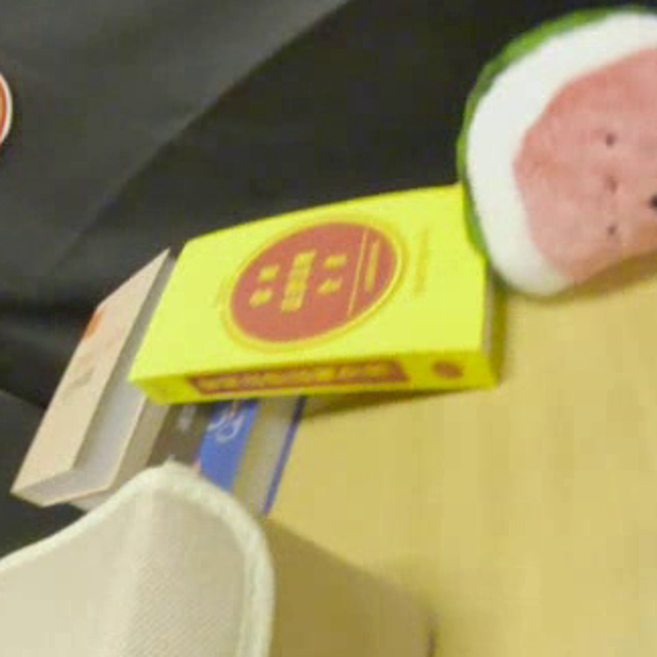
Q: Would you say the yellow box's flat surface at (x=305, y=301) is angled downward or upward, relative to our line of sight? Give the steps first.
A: Normal (right, down, forward): x=-0.42, y=-0.59, z=-0.69
Result: Upward
